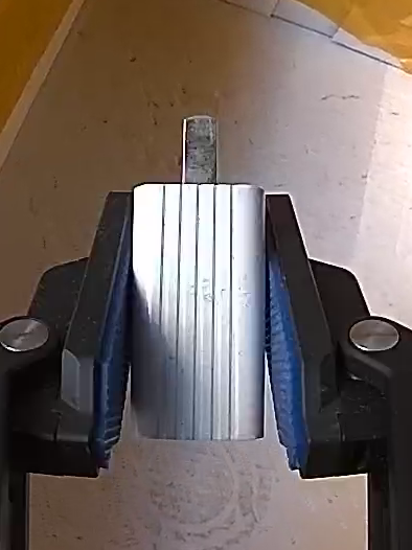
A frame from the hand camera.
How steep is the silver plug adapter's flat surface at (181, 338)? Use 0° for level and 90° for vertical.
21 deg.
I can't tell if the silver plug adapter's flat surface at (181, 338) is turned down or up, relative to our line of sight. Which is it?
Down.
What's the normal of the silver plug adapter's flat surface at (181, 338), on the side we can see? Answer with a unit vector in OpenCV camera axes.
x=0.02, y=0.07, z=-1.00
